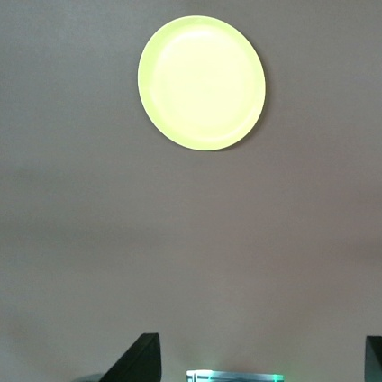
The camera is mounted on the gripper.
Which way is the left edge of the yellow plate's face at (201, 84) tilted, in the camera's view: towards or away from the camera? away from the camera
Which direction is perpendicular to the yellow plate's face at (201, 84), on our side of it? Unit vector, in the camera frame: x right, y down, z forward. (-0.26, 0.26, -0.93)
